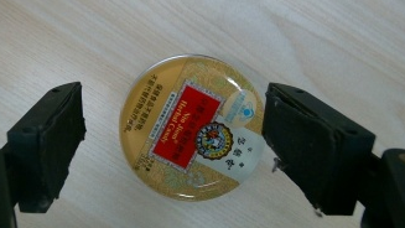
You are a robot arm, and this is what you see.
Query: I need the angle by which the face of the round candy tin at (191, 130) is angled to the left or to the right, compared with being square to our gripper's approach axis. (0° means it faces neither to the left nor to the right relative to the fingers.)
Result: To the left by 1 degree
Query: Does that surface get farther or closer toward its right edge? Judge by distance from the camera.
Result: Farther
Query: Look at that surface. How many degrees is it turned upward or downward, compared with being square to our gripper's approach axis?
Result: Upward by 16 degrees
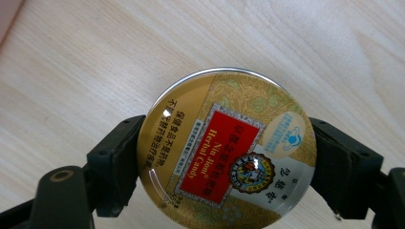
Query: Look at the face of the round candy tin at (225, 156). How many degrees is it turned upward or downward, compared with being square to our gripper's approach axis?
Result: Upward by 5 degrees
